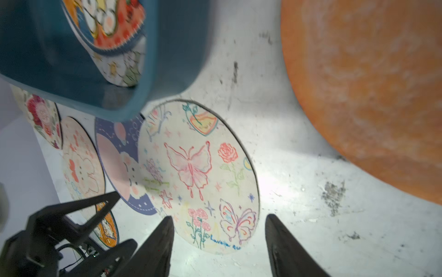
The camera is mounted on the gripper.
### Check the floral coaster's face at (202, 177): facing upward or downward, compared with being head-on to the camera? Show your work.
Normal (right, down, forward): [-0.46, 0.28, -0.84]
Result: downward

